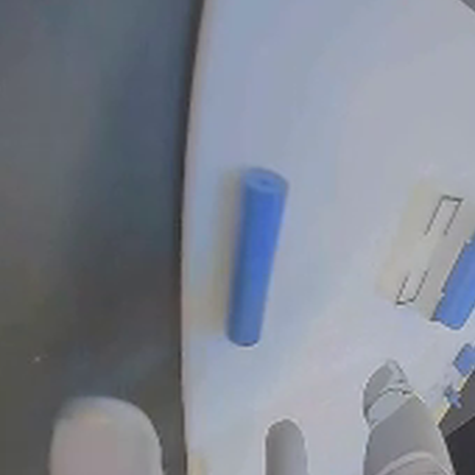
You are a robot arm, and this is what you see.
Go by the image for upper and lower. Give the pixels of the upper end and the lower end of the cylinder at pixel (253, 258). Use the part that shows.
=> (266, 169) and (243, 345)
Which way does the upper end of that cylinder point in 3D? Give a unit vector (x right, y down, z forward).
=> (0.10, -0.88, -0.46)
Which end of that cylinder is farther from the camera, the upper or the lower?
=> lower
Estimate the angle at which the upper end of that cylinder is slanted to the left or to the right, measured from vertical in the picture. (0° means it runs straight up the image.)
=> 7 degrees right
